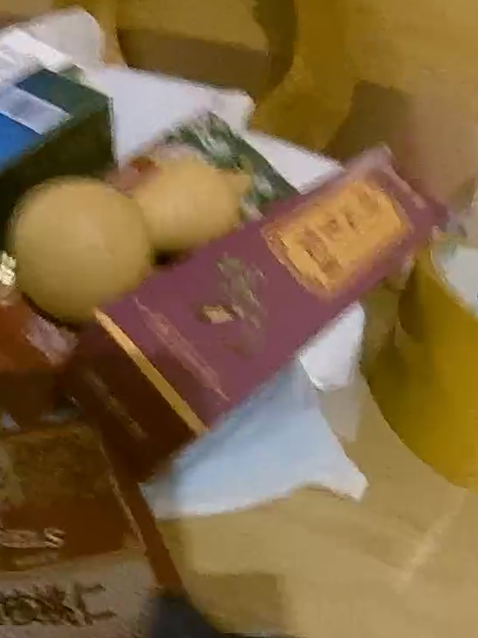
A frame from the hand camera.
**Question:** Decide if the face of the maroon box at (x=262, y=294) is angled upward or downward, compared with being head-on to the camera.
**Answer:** Up.

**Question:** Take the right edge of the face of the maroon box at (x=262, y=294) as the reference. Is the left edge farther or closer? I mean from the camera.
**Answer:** Closer.

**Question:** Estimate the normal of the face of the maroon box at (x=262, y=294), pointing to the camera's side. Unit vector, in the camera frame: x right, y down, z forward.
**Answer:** [0.42, -0.52, -0.74]

